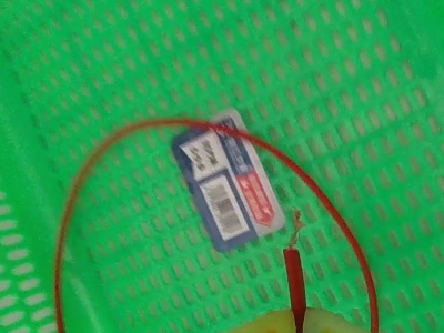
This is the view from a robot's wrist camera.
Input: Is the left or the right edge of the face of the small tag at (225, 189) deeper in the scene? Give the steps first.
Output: Normal (right, down, forward): x=-0.37, y=0.03, z=-0.93
Result: left
